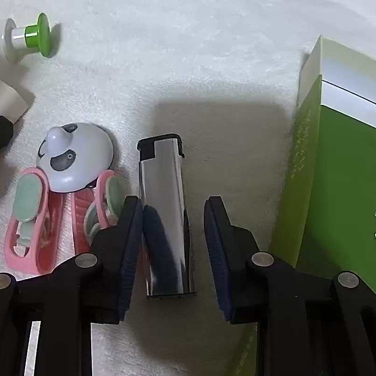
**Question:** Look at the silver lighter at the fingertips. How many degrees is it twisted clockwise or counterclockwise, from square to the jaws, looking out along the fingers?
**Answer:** Counterclockwise by 7°

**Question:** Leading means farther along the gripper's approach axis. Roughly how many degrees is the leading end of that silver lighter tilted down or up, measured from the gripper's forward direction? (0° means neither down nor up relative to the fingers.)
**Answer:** Up by 46°

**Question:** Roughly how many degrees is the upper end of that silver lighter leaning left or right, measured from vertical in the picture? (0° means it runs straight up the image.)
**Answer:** Left by 5°

